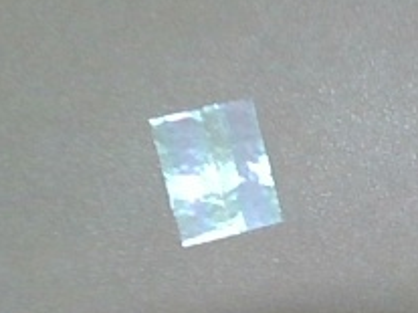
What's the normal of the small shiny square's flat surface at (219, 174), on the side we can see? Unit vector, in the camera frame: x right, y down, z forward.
[-0.17, -0.12, -0.98]
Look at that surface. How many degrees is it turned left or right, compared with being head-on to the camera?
9 degrees left
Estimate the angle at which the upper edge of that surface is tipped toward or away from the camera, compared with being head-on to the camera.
6 degrees away from the camera
